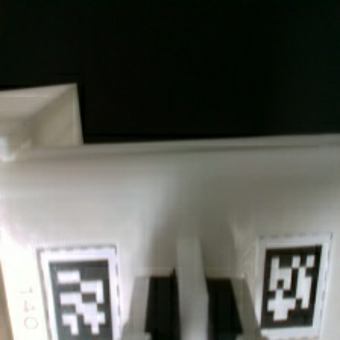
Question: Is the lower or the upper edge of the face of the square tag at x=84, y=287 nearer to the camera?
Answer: the upper edge

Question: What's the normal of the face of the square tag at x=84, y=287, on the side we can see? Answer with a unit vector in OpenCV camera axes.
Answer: (0.01, 0.32, -0.95)

